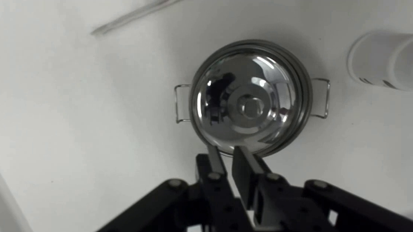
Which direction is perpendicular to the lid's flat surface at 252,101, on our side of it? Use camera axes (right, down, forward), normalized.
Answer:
x=-0.02, y=0.16, z=-0.99
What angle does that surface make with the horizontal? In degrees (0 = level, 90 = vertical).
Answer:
5 deg
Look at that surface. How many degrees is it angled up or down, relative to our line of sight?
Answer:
down by 6 deg
